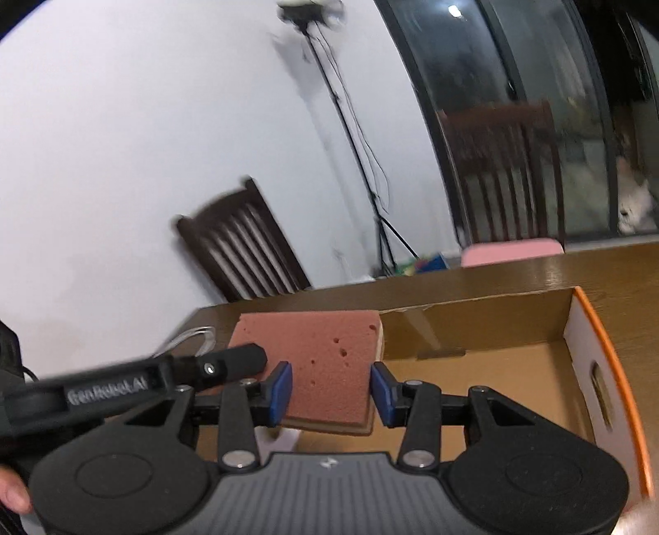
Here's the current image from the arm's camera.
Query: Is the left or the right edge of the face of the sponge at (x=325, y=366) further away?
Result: left
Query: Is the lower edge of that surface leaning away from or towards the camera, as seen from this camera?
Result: towards
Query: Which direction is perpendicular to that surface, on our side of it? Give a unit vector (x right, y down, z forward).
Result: (-0.25, -0.68, -0.69)
